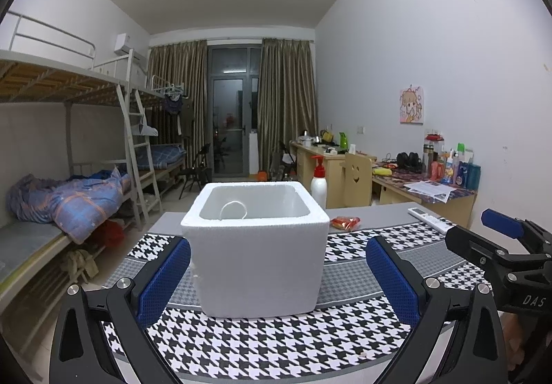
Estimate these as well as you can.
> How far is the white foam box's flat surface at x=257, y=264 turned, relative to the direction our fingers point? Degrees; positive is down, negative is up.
-2
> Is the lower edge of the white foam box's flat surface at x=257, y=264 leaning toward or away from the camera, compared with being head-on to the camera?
away
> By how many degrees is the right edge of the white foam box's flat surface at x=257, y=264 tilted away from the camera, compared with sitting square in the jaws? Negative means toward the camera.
5
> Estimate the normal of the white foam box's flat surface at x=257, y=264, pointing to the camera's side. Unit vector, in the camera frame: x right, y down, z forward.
x=0.10, y=0.30, z=-0.95
